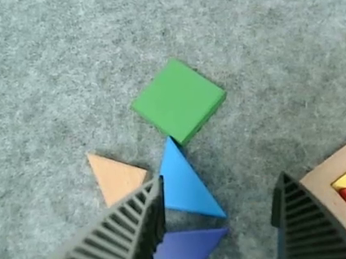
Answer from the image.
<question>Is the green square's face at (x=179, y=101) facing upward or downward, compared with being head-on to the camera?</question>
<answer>up</answer>
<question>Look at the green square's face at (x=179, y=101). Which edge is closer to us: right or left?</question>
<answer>right</answer>
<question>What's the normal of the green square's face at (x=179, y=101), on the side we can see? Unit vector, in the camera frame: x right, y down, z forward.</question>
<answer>x=-0.20, y=-0.32, z=-0.93</answer>
